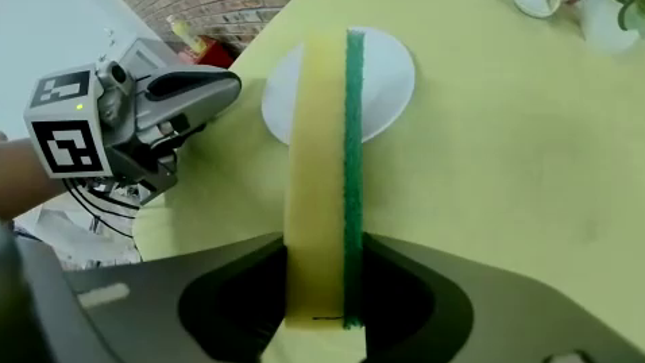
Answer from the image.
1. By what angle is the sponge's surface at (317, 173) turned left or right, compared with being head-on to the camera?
5° left
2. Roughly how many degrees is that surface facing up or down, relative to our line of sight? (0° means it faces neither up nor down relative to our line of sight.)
13° up
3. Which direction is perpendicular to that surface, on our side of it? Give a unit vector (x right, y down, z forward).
[-0.07, -0.18, -0.98]
